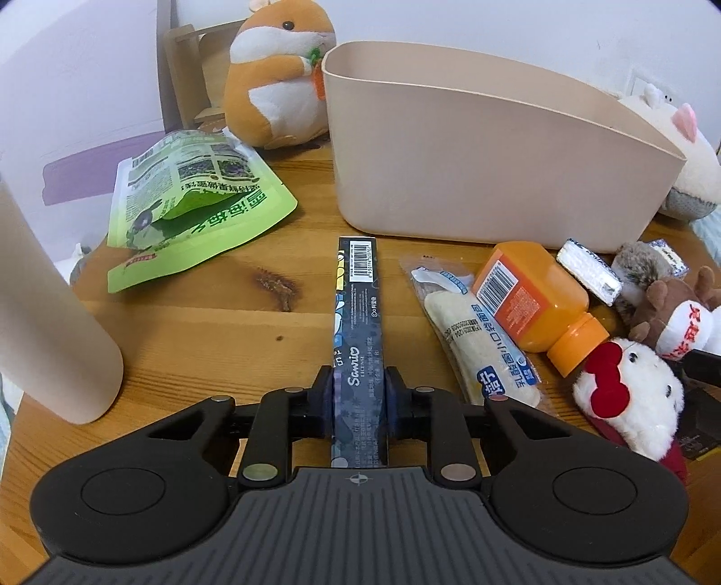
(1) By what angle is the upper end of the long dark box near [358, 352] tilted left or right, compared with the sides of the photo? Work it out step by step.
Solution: Ends: upper [355, 236]; lower [360, 468]
Result: 1 deg left.
